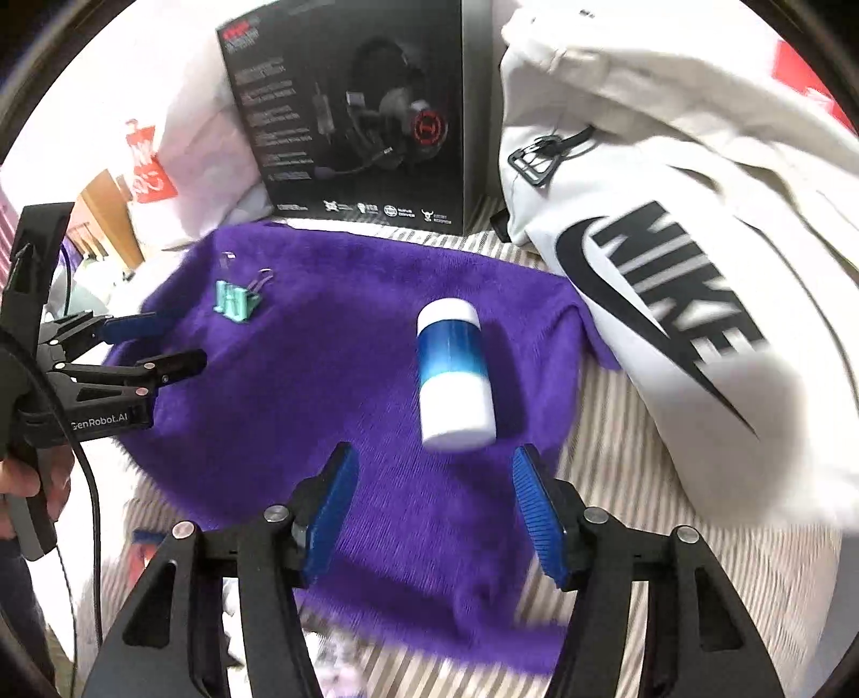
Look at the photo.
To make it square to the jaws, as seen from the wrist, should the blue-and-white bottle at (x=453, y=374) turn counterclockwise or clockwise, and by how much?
Turn it 4 deg clockwise
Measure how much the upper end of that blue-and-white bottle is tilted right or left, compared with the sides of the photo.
5 deg left
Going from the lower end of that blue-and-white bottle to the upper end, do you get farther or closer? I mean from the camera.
Farther
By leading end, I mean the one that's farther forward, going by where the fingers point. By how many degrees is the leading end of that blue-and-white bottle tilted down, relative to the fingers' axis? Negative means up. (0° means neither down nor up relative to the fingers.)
-46
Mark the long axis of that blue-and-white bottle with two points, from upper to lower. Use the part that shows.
(x=446, y=297) and (x=459, y=451)
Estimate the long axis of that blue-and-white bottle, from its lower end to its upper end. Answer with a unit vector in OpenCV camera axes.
(-0.04, -0.85, 0.53)
